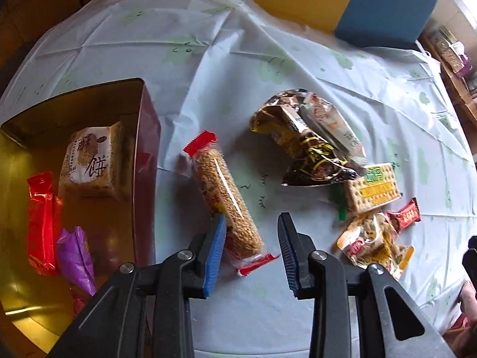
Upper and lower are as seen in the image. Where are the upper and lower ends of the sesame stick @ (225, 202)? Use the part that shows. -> (195, 134) and (258, 268)
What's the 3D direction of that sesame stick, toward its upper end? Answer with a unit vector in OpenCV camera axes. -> [-0.43, -0.87, 0.23]
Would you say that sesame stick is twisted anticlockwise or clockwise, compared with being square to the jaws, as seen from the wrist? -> Anticlockwise
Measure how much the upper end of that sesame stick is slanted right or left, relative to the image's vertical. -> Left by 25°
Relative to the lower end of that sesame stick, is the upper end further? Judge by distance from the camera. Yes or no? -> Yes
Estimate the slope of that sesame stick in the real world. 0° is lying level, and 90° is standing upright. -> 4°
